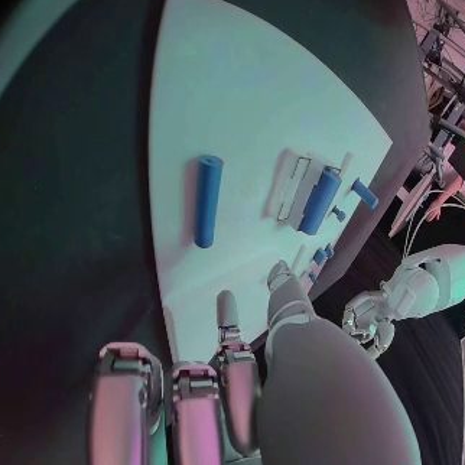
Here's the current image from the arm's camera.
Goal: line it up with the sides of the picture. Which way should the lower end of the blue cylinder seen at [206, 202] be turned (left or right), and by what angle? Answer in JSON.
{"turn": "right", "degrees": 5}
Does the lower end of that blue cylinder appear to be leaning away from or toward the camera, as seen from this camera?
Away
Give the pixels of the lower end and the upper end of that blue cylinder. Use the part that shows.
[203, 247] and [211, 156]
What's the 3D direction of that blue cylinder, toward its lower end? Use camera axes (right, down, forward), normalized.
[-0.17, 0.80, 0.58]
